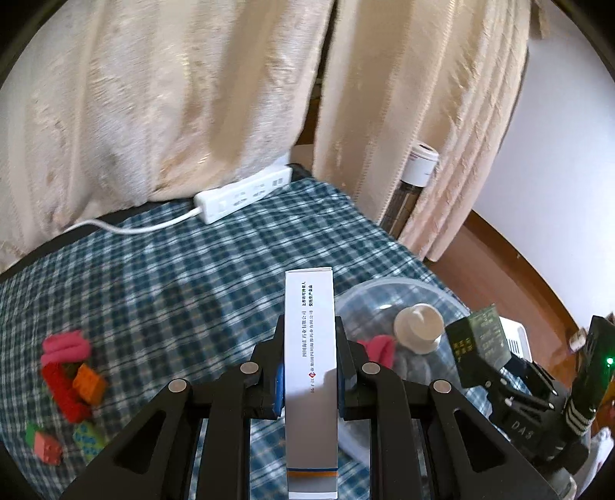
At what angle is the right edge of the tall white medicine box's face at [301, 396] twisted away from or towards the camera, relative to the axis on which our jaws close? Towards the camera by 2°
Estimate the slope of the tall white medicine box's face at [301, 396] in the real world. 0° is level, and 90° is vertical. 23°
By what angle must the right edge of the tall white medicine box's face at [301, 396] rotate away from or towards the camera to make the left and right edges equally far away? Turn it away from the camera by 3°
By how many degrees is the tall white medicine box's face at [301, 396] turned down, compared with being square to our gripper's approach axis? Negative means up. -38
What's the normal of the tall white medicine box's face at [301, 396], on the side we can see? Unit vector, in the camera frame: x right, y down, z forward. x=-0.02, y=-0.42, z=-0.91
